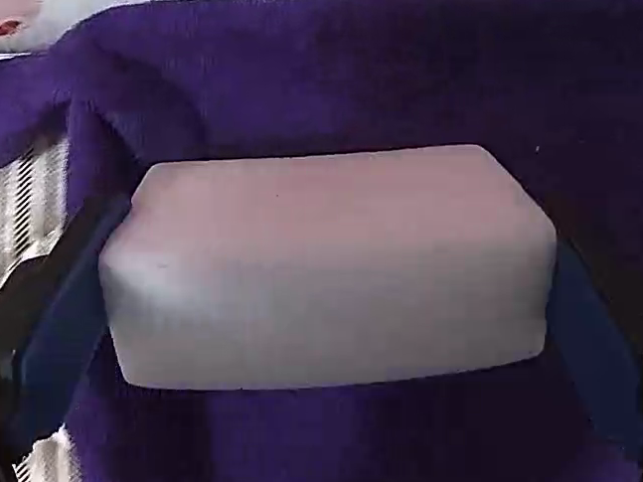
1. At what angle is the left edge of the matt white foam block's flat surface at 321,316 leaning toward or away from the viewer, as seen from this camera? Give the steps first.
Normal (right, down, forward): [0.03, 0.45, -0.89]
Result: toward by 2 deg
